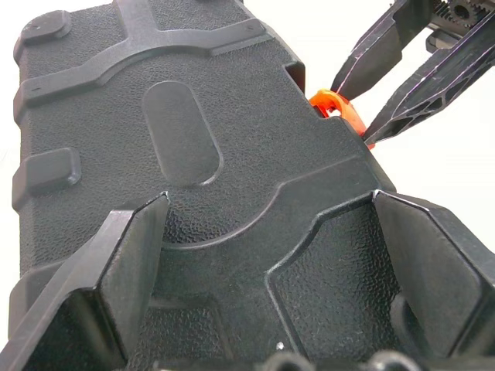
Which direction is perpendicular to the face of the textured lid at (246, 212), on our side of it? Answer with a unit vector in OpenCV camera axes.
[-0.05, -0.52, -0.85]
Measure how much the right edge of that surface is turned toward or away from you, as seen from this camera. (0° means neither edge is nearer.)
3° toward
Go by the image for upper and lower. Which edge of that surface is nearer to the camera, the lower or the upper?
lower
